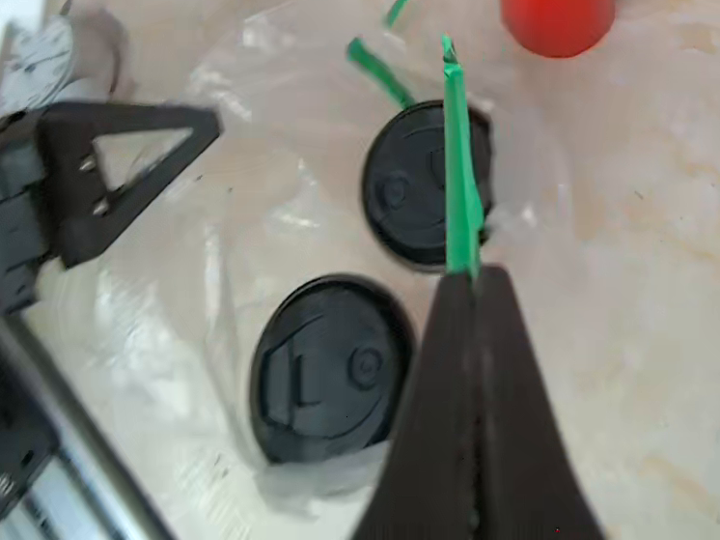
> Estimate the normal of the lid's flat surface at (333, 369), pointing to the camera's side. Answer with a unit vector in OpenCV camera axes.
(-0.23, -0.19, -0.95)
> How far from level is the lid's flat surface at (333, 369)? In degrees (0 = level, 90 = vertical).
3 degrees
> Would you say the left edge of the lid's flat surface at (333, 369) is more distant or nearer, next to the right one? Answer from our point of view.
More distant
